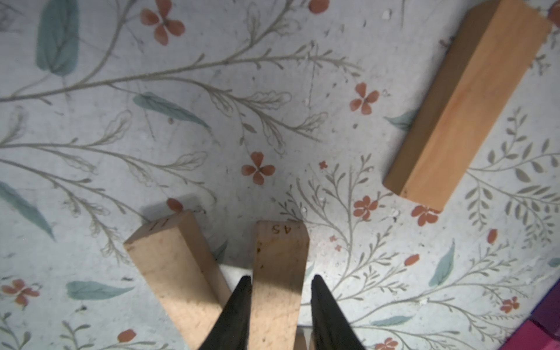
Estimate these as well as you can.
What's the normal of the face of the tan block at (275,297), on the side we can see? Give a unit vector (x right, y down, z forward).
(0.01, 0.31, -0.95)

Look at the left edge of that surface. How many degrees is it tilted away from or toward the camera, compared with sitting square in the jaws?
Toward by 1°

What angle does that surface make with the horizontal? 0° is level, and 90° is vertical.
4°

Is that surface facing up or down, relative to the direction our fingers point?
Up

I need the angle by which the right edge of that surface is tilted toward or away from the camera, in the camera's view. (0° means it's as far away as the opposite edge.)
0°

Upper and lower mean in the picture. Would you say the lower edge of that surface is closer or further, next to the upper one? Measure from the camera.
Further

